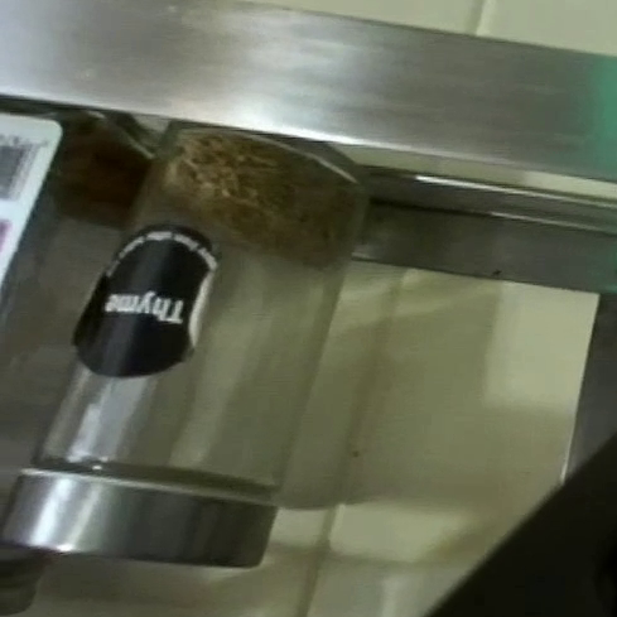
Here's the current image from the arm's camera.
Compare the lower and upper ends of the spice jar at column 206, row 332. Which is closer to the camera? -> lower
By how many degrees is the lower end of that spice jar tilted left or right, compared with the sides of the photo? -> left by 19°
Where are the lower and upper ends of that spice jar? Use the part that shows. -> column 129, row 557 and column 275, row 130
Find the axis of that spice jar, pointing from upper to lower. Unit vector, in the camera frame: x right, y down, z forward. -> [-0.24, 0.95, -0.22]
